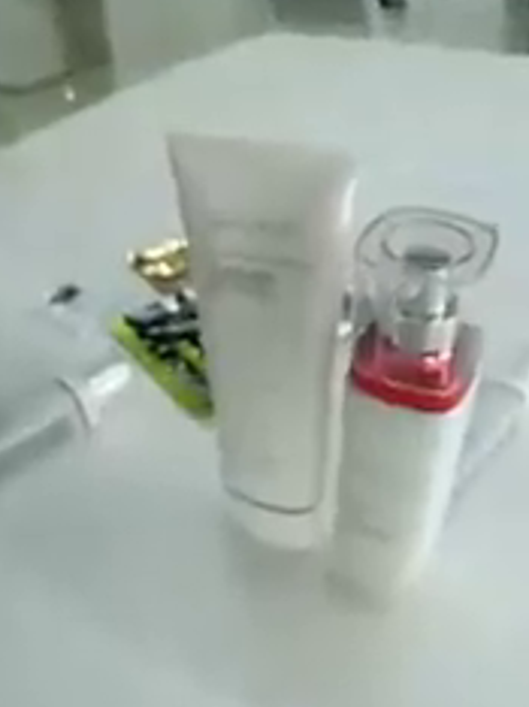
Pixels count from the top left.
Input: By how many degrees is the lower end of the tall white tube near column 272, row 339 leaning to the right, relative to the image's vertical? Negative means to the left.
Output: 2
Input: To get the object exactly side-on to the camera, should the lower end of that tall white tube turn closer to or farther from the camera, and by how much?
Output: turn it closer to the camera by 39°
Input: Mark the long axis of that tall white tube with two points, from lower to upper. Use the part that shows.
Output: column 280, row 550 and column 262, row 126
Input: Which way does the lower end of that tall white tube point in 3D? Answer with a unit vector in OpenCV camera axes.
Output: [0.04, 0.81, 0.58]
